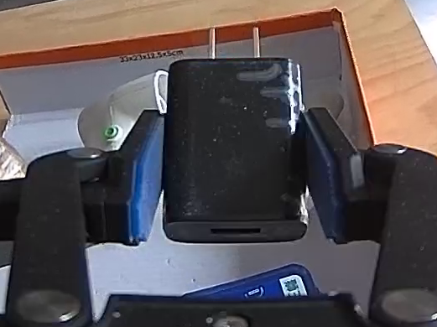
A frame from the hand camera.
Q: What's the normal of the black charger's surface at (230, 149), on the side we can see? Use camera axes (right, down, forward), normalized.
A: (-0.07, -0.41, -0.91)
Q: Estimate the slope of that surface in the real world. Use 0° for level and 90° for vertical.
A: 18 deg
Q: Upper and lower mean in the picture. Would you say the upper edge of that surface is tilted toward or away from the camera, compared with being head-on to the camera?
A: away from the camera
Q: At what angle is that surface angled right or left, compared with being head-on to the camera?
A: left by 3 deg
